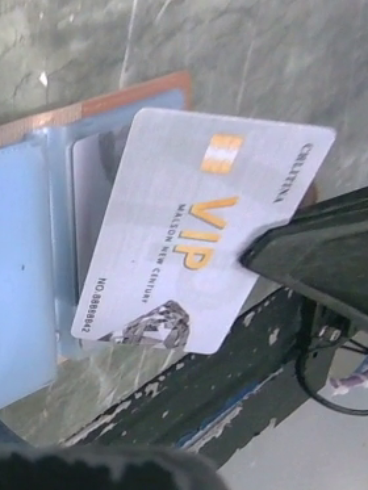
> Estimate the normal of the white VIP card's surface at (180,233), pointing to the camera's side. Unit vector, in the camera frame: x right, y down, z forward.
[0.23, 0.54, -0.81]
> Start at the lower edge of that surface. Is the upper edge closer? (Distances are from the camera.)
yes
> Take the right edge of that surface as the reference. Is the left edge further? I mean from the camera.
no
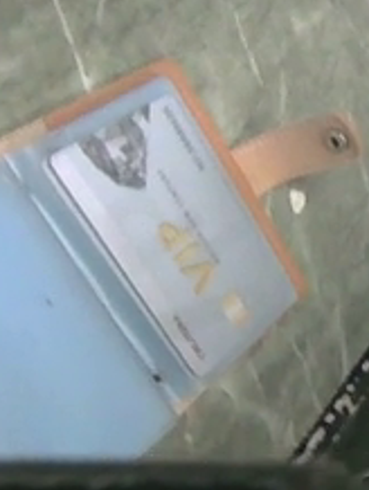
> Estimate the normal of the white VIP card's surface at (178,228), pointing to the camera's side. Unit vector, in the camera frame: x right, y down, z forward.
[0.66, -0.18, -0.73]
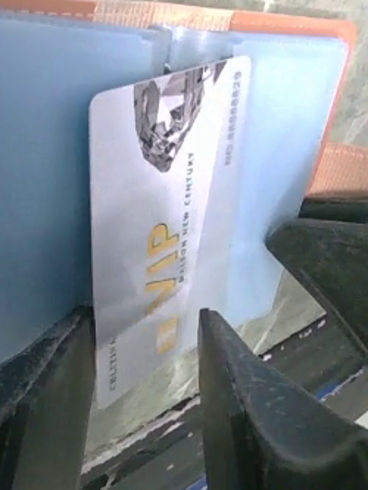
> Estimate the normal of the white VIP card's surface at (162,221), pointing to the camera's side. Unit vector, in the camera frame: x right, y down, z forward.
[0.71, 0.42, -0.56]
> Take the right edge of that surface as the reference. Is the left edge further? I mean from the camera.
no
